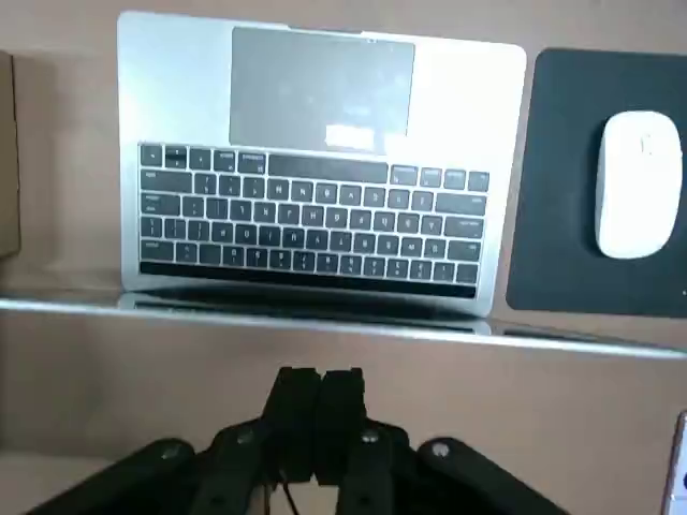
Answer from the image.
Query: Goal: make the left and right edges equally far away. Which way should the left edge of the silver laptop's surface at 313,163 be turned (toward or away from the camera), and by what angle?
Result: turn it toward the camera by 4 degrees
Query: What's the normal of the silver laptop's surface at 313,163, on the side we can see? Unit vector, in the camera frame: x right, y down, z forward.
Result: (0.00, 0.17, -0.99)
